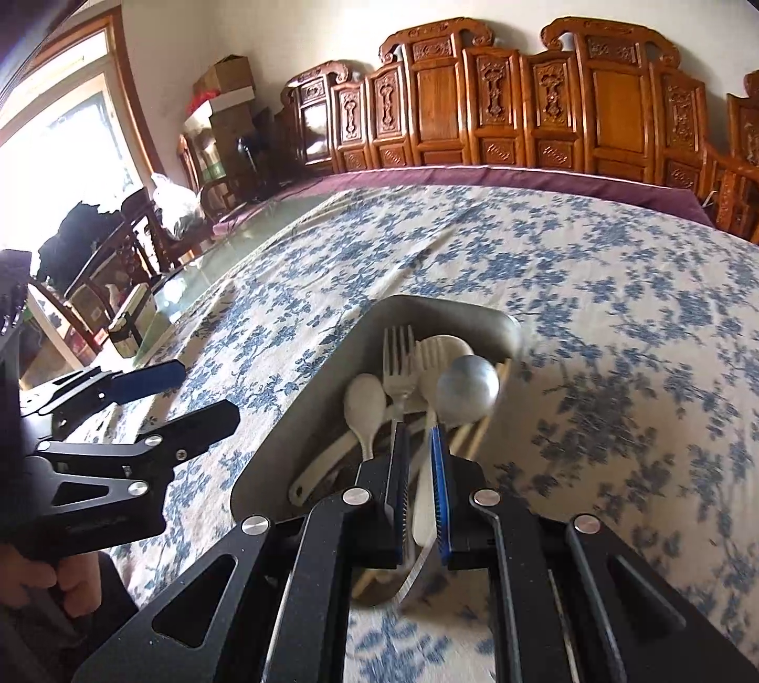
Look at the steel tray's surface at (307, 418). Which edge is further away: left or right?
right
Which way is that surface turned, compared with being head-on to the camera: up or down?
down
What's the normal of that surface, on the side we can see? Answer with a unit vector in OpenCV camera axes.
(0.79, 0.13, -0.60)
